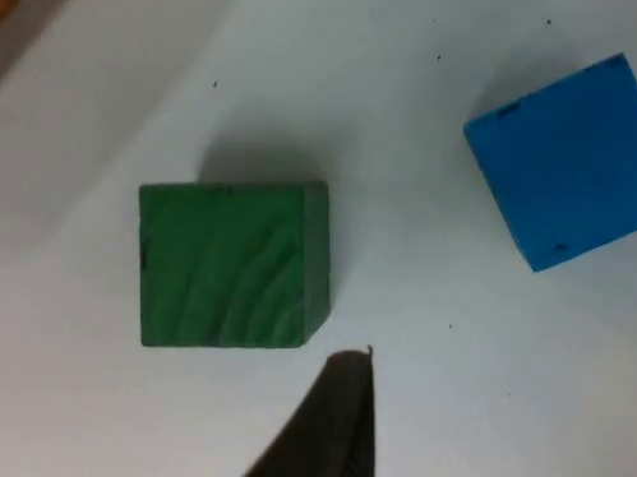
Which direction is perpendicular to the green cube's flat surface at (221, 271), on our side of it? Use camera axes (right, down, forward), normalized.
(-0.15, 0.06, -0.99)
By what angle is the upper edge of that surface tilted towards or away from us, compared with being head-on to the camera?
Towards us by 6°.
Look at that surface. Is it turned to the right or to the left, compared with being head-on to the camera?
To the left.
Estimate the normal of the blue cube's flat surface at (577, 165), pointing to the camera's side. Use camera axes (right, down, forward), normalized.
(-0.15, 0.07, -0.99)
